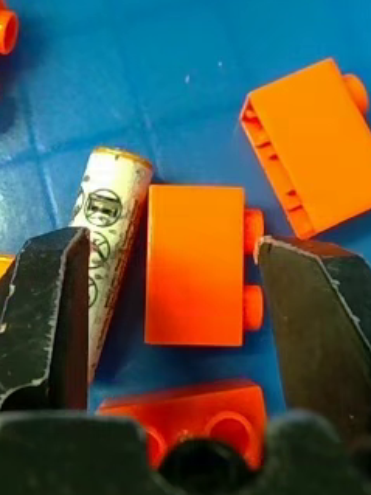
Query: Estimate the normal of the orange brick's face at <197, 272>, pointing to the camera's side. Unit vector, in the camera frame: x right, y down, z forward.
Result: (0.02, -0.14, -0.99)
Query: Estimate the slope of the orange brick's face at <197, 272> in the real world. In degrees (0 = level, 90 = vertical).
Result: 4°.
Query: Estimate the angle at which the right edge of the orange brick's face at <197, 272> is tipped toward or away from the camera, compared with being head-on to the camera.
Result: Away from the camera by 2°.
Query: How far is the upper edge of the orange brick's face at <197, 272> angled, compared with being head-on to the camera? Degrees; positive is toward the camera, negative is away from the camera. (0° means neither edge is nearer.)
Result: -6
